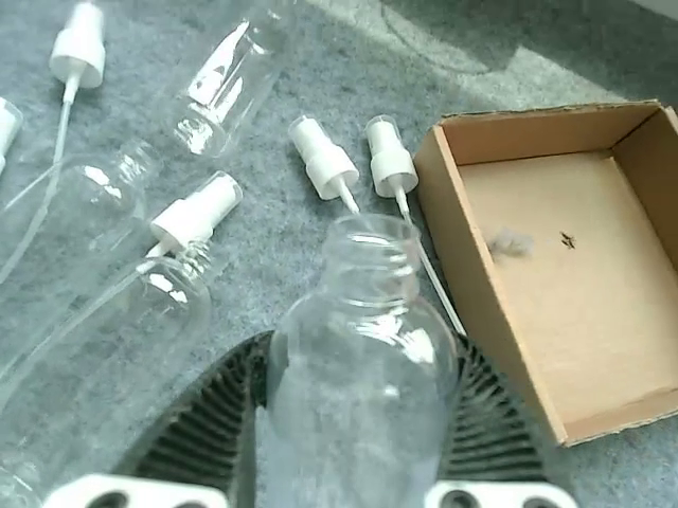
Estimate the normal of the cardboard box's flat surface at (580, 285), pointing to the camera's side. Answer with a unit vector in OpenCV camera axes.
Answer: (0.17, -0.39, -0.91)
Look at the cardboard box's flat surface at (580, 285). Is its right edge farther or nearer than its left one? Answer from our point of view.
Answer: farther
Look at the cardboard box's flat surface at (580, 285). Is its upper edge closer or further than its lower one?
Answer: further
